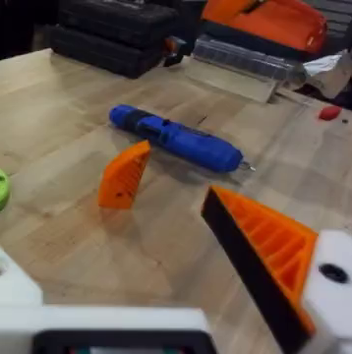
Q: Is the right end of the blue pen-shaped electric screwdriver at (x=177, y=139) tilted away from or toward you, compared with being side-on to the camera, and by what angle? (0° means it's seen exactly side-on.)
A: 14 degrees toward
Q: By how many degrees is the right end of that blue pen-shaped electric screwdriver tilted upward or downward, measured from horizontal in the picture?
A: 23 degrees down
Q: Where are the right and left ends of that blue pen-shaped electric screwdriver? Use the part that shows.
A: (x=251, y=170) and (x=111, y=110)
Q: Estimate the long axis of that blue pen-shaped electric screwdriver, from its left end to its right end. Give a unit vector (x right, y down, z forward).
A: [0.87, 0.45, -0.19]
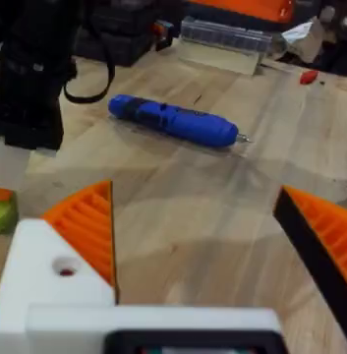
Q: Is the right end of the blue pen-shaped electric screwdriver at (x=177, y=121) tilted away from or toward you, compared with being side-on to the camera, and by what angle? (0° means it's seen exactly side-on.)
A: 14 degrees toward
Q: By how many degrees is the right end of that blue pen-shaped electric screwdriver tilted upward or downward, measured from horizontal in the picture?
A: 15 degrees down
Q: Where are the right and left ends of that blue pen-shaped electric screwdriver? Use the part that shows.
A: (x=250, y=141) and (x=109, y=103)
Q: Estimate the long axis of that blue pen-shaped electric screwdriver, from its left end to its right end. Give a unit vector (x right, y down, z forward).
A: [0.93, 0.31, -0.20]
